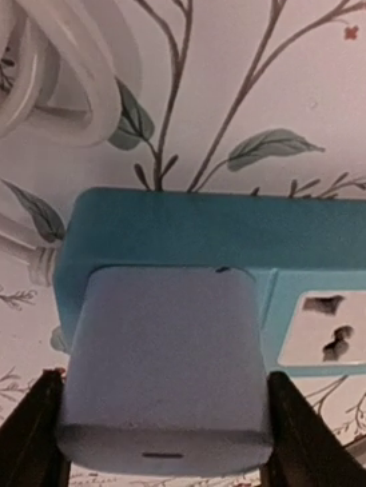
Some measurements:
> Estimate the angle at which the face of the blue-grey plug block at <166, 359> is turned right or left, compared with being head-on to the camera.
2° right
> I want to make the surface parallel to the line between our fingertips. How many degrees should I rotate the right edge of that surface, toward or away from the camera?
turn it 1° toward the camera
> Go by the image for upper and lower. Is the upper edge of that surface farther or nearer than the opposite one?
farther
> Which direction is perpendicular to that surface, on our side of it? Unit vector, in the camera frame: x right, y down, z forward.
[0.05, -0.73, -0.68]
